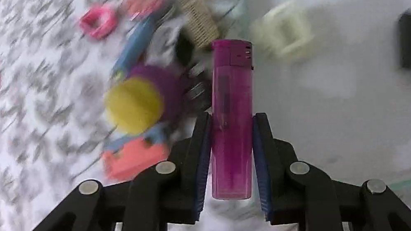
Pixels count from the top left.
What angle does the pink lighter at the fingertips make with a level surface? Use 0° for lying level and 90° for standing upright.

14 deg

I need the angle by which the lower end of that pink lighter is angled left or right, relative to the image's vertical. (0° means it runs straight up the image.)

left by 2 deg

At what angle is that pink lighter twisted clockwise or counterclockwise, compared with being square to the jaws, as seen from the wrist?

clockwise by 3 deg

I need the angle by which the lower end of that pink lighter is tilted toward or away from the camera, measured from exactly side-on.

away by 1 deg

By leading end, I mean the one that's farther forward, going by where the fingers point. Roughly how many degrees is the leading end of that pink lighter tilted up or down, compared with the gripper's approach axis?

up by 61 deg

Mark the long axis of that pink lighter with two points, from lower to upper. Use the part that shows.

(229, 199) and (235, 39)

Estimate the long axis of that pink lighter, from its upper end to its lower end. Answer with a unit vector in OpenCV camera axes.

x=-0.05, y=1.00, z=0.00

